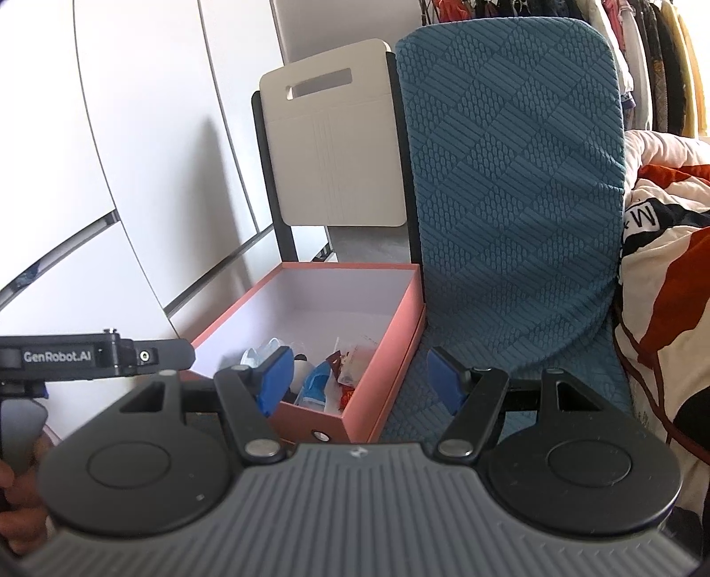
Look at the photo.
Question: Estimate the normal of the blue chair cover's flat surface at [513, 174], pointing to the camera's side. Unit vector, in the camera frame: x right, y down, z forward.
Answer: x=-0.41, y=0.42, z=-0.81

